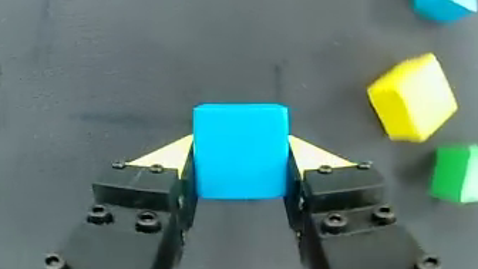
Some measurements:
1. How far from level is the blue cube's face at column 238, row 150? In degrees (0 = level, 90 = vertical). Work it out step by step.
Normal (right, down, forward): x=-0.02, y=0.01, z=-1.00
Up: x=0.07, y=0.10, z=-0.99
Result: 7°
